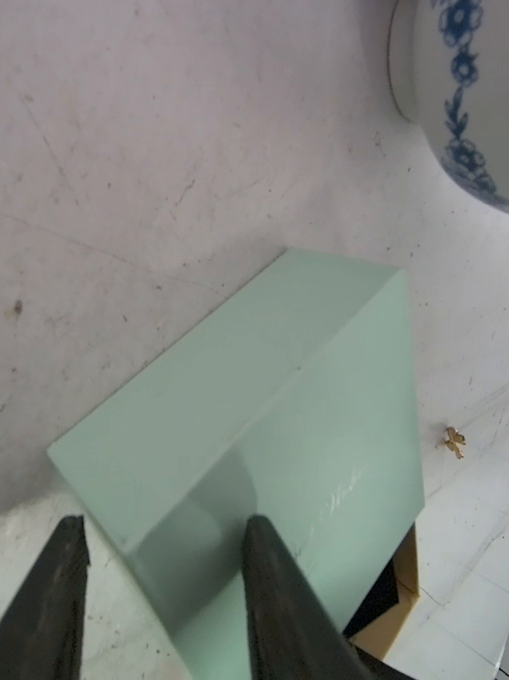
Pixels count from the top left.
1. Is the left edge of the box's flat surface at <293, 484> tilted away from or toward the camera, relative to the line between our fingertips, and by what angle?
34° toward
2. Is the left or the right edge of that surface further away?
Right
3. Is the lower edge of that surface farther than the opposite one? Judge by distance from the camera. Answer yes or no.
Yes
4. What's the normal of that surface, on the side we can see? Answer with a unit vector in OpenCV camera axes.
(0.74, 0.25, -0.62)
